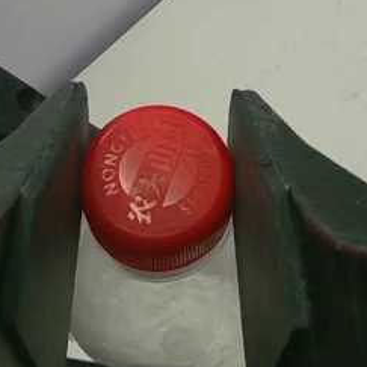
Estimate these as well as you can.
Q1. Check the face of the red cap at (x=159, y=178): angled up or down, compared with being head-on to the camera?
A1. up

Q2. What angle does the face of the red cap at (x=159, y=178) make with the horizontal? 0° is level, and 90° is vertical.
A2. 11 deg

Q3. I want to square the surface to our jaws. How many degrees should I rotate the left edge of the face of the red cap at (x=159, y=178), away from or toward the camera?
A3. turn it toward the camera by 4 deg

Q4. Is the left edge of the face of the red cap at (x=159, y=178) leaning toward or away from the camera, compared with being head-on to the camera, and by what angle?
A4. away by 5 deg

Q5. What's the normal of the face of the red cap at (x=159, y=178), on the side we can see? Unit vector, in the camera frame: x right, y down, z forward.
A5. (-0.05, -0.36, -0.93)

